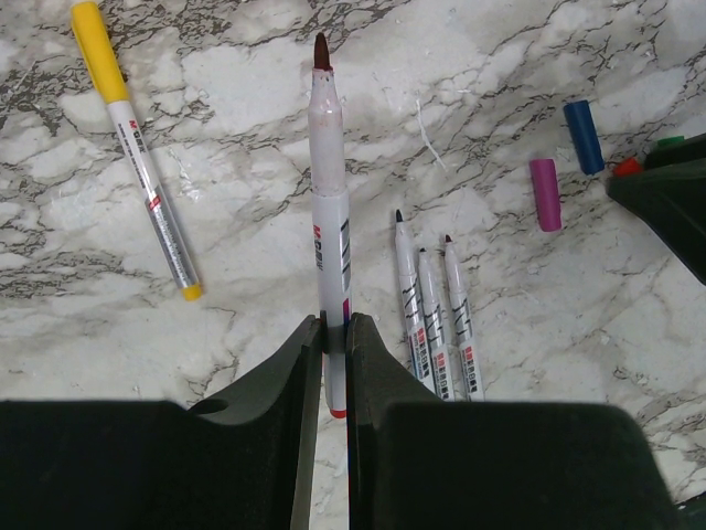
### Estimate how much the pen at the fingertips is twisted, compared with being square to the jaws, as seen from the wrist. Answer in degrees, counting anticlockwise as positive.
1

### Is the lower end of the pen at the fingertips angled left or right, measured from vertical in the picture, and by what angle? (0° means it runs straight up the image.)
3 degrees right.

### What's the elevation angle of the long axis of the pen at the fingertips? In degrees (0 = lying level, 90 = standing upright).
22 degrees.

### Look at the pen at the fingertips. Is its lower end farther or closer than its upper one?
Farther.

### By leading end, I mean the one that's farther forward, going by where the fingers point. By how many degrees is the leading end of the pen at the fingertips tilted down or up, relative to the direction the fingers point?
74 degrees up.

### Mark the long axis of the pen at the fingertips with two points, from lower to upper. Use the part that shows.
column 340, row 418 and column 321, row 33

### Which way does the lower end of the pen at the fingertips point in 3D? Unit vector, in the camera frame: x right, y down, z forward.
[0.01, 0.83, 0.56]

